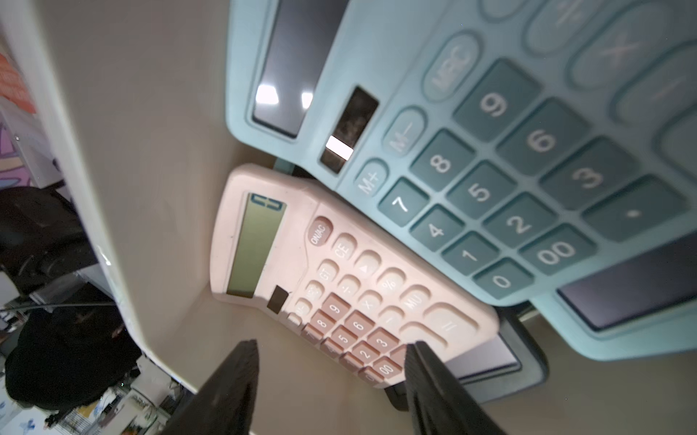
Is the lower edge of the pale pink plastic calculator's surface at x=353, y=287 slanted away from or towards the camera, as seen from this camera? away
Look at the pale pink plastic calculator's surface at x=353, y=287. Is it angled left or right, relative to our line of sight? left
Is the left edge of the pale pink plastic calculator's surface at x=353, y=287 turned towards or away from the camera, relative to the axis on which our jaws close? away
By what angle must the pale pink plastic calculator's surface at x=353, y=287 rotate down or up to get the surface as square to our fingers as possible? turn it 8 deg up
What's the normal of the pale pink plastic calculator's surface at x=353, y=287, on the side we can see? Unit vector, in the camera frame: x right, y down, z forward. x=-0.30, y=0.53, z=-0.79
